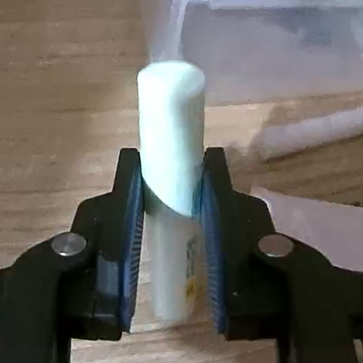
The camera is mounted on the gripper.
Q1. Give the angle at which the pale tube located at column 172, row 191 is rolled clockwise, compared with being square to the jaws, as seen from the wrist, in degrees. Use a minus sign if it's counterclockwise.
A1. 0

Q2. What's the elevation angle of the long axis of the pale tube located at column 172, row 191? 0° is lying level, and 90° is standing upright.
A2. 67 degrees

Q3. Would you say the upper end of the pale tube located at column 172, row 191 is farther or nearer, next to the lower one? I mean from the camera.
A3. Nearer

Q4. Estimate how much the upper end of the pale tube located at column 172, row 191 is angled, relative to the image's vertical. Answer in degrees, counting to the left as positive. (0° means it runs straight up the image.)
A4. 0

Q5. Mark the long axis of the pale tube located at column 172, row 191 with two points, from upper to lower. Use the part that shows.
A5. column 173, row 61 and column 172, row 321

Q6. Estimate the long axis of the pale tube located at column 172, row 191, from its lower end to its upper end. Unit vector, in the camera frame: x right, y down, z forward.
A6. (0.01, -0.77, -0.64)

